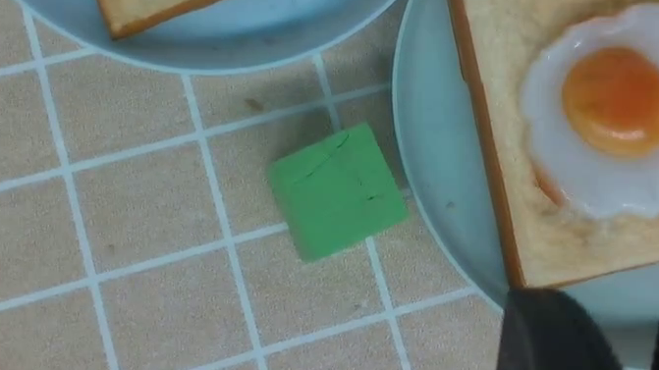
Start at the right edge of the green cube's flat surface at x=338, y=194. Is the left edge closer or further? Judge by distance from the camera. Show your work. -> Normal (right, down, forward): x=0.14, y=-0.08, z=-0.99
Result: closer
